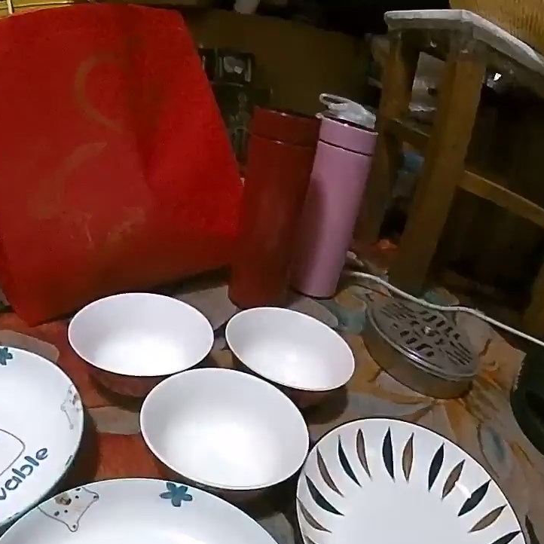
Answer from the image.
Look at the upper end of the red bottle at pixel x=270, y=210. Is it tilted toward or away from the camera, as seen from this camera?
toward the camera
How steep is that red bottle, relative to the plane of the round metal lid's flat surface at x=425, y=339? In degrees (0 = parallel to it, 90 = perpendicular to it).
87°
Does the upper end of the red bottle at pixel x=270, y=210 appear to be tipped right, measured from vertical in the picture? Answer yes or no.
yes
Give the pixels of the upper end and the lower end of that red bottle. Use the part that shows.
x=283, y=111 and x=253, y=310
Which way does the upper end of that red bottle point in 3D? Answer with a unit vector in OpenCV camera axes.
x=0.18, y=-0.88, z=-0.44
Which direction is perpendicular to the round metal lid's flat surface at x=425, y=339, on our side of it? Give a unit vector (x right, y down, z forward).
x=0.20, y=-0.89, z=-0.40
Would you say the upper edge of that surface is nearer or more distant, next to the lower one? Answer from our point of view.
more distant
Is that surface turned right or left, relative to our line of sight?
right
